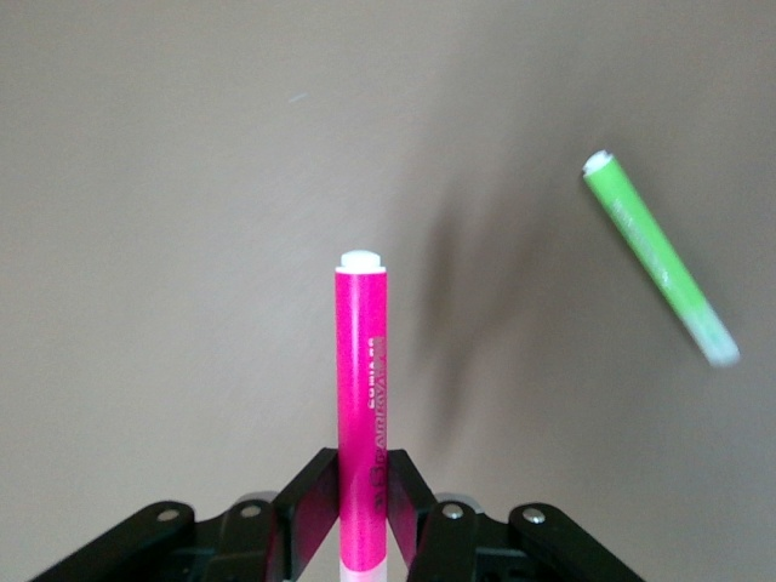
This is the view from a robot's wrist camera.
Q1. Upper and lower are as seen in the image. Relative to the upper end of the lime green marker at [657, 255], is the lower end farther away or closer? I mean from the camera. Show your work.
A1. Ends: lower [731, 364]; upper [590, 157]
Axis, upper to lower (right, down, forward): (0.61, 0.79, 0.10)
Result: Farther away

